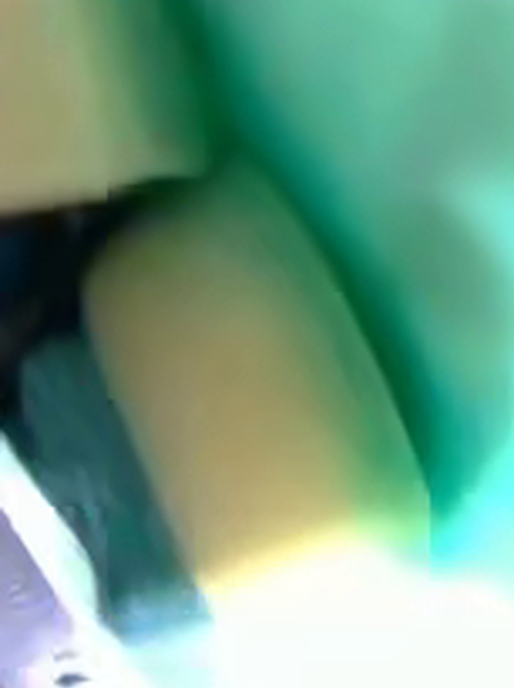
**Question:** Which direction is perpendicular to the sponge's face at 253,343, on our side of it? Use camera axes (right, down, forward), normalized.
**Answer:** x=-0.14, y=-0.02, z=-0.99

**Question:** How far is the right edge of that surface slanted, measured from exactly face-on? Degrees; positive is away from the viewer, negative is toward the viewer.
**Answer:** -8

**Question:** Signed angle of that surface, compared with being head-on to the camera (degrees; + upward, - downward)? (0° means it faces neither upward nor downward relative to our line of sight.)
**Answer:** 1

